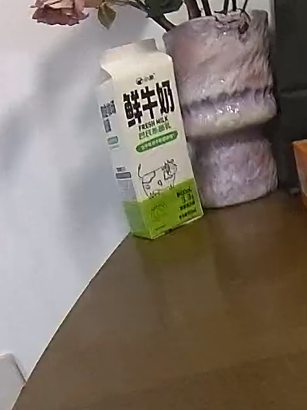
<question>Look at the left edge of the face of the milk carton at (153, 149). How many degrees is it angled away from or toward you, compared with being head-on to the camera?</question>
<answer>Toward by 21°</answer>
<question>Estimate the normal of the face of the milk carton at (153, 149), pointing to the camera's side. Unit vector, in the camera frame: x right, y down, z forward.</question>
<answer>x=0.37, y=0.05, z=-0.93</answer>
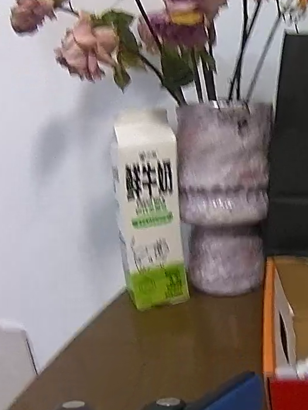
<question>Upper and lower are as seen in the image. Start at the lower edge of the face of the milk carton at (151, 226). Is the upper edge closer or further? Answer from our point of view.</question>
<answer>Closer</answer>
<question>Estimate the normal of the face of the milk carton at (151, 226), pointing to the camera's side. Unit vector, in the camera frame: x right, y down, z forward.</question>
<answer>x=0.22, y=0.15, z=-0.96</answer>
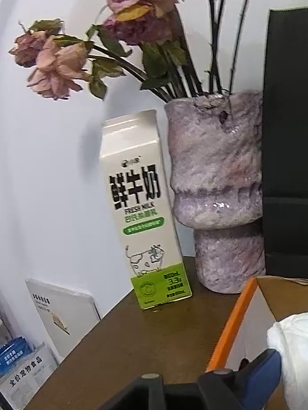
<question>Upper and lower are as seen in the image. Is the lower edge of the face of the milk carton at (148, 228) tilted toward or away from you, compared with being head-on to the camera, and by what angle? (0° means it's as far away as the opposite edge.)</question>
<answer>Away by 18°</answer>
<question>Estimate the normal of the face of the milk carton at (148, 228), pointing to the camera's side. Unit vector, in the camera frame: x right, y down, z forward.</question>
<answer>x=-0.04, y=0.24, z=-0.97</answer>
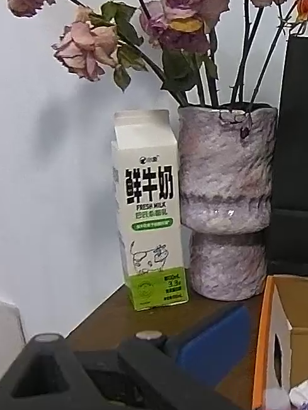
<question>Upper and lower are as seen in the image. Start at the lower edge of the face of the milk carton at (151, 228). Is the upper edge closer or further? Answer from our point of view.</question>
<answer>Closer</answer>
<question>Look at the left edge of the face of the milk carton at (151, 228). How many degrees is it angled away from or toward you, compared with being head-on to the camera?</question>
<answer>Toward by 11°</answer>
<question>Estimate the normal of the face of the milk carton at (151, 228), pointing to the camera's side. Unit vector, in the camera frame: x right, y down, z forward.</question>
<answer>x=0.19, y=0.23, z=-0.96</answer>
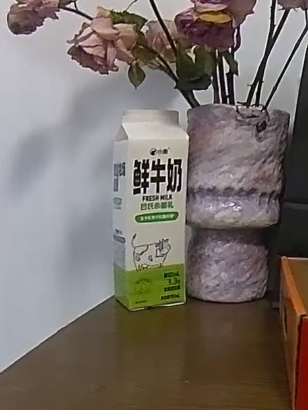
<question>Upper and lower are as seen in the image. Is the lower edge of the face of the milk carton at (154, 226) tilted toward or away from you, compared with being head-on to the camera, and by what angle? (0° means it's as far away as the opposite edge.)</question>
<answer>Away by 5°</answer>
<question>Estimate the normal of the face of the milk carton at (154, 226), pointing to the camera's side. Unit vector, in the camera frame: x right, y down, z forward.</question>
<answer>x=0.30, y=0.05, z=-0.95</answer>
